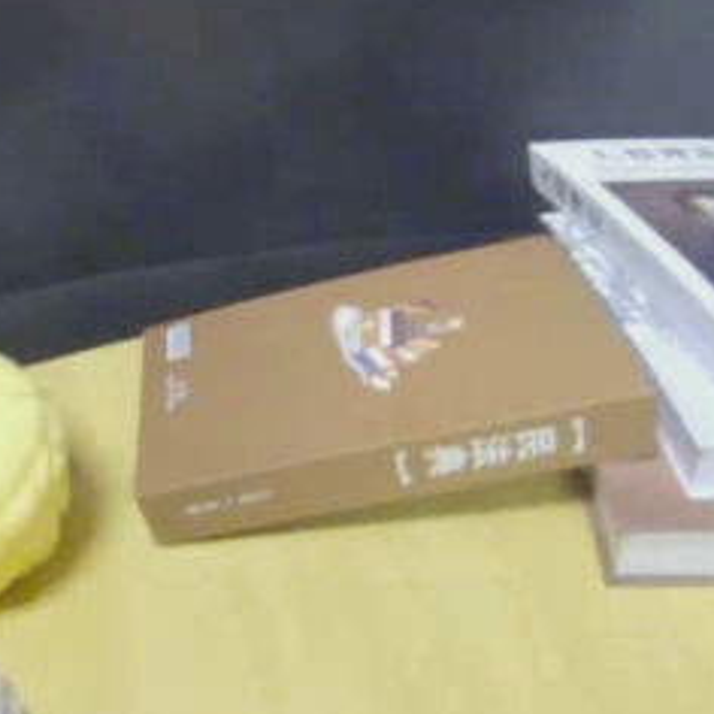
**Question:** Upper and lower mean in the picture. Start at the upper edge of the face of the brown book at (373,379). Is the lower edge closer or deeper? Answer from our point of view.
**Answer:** Closer

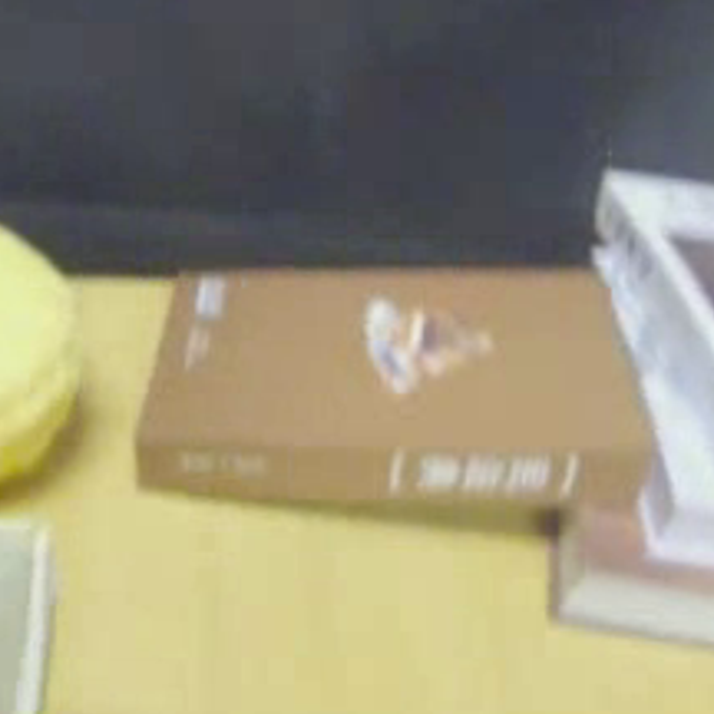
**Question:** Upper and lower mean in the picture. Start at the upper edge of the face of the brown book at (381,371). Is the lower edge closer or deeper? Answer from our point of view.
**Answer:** Closer

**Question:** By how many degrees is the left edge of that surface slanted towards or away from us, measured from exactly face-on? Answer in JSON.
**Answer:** {"direction": "towards", "degrees": 5}

